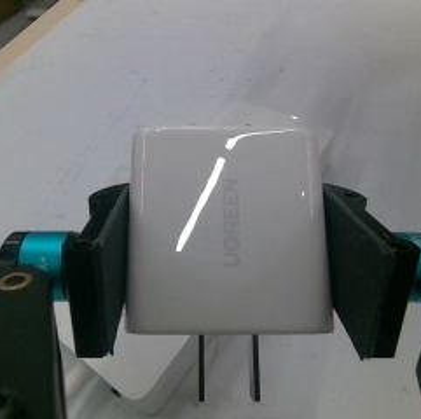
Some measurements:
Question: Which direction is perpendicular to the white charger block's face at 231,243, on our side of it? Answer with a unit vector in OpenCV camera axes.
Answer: [0.01, -0.21, -0.98]

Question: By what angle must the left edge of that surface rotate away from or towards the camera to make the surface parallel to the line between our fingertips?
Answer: turn it towards the camera by 3 degrees

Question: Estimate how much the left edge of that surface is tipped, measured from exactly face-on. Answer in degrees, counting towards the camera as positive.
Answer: 4

